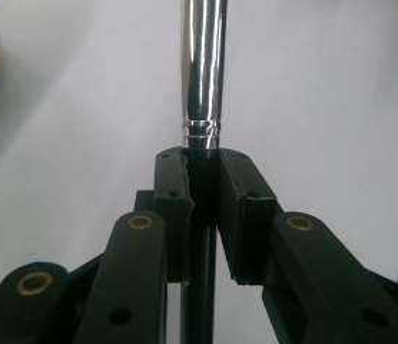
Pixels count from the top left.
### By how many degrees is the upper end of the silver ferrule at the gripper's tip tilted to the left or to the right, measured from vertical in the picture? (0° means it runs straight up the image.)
to the right by 2°

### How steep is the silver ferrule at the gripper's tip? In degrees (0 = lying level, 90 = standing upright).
24°

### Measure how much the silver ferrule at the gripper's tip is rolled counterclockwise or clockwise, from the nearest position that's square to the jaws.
clockwise by 1°

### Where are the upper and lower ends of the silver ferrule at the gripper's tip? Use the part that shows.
(205, 0) and (200, 148)

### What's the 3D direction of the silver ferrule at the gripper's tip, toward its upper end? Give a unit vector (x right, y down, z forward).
[0.03, -0.98, -0.19]

